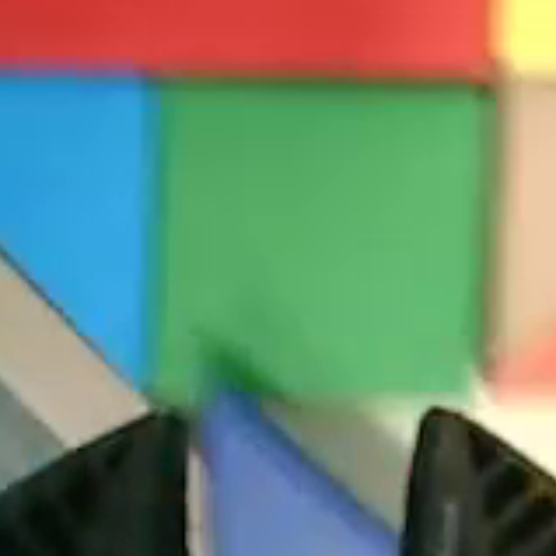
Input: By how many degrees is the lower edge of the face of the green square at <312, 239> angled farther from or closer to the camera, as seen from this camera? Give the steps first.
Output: Normal (right, down, forward): (-0.03, 0.14, -0.99)
Result: Farther by 7 degrees.
